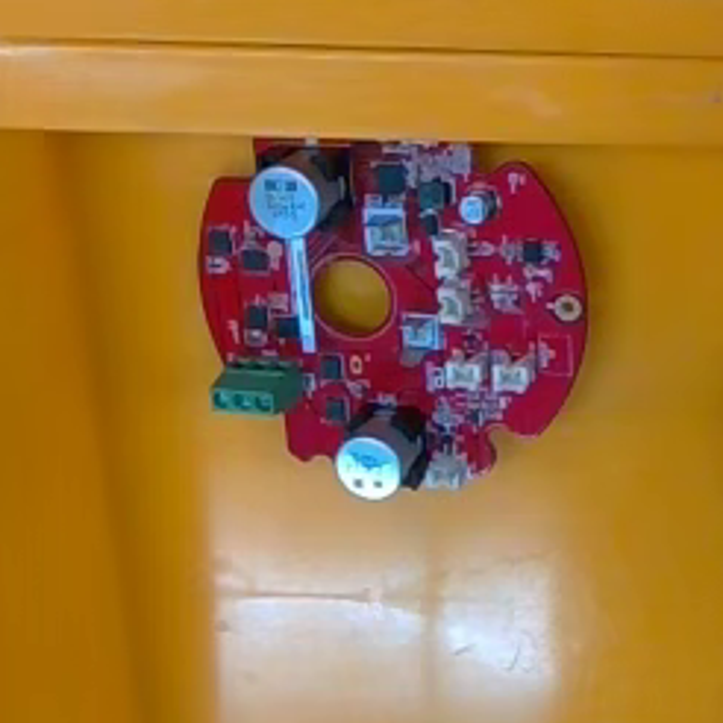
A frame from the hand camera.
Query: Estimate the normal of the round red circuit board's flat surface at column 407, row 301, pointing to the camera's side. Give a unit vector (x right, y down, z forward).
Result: (-0.34, 0.42, -0.84)
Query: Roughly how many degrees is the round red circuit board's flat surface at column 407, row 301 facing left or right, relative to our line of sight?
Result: 19° left
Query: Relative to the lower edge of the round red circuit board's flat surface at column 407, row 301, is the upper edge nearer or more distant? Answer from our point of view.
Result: Nearer
